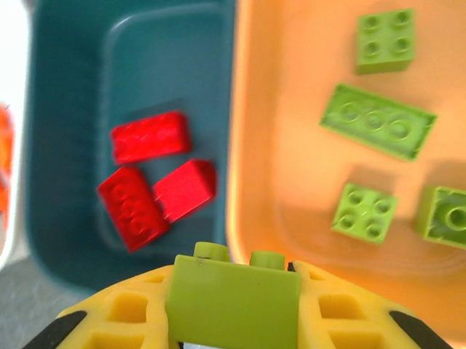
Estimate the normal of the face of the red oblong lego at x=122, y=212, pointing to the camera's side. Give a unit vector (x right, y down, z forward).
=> [-0.31, 0.04, -0.95]
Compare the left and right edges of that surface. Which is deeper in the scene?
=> left
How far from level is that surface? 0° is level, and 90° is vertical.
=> 2 deg
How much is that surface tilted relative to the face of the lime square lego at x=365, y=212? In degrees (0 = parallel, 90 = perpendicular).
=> 4 deg
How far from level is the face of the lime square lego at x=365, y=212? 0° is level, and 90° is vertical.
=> 2 deg
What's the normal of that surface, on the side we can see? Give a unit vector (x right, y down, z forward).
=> [-0.37, 0.00, -0.93]
